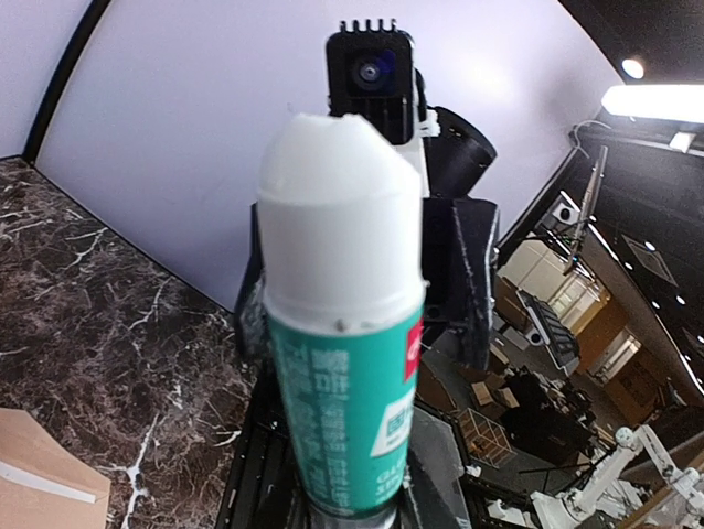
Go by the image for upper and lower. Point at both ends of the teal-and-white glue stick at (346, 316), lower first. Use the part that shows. (349, 517) and (343, 114)
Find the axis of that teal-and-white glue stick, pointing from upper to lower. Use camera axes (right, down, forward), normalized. (0.01, 0.95, 0.32)
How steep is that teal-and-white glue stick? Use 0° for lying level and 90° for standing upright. 53 degrees
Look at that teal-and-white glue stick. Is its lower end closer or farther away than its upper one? farther away
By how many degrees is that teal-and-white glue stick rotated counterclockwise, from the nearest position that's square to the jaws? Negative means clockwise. 0
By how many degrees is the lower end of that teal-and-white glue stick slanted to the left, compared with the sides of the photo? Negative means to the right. -1
